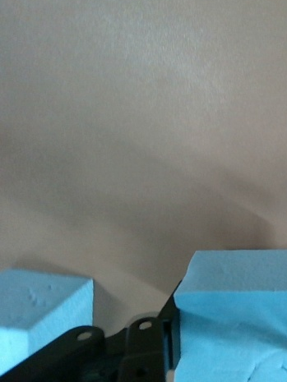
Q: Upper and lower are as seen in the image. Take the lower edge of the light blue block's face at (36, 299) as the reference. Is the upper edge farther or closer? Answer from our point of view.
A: farther
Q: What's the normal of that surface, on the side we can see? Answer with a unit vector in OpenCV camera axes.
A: [0.04, -0.97, -0.24]
